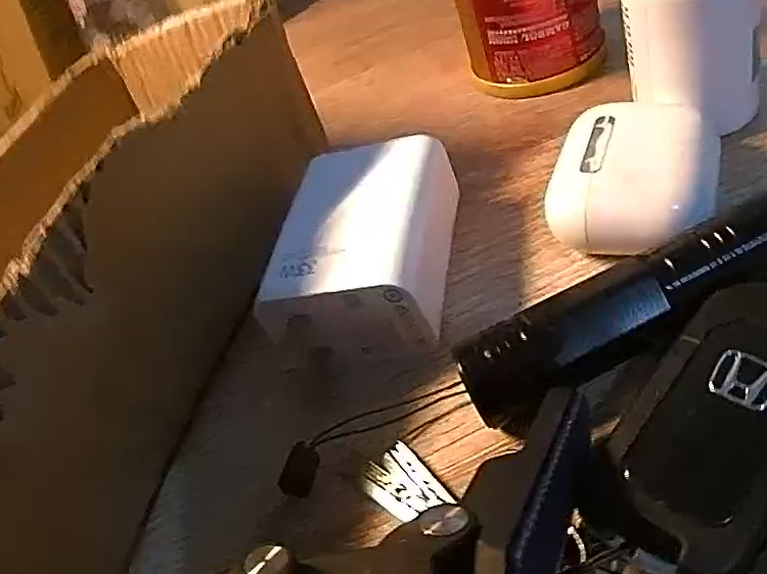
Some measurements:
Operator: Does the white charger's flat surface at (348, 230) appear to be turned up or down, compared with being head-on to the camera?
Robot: up
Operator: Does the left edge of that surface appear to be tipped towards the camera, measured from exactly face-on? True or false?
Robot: false
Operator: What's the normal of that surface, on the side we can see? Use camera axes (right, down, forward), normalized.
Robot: x=-0.38, y=-0.64, z=-0.67
